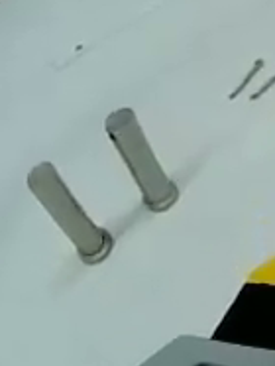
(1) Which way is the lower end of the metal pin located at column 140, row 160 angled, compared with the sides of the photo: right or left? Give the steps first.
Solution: Ends: lower column 168, row 206; upper column 114, row 112
Result: right
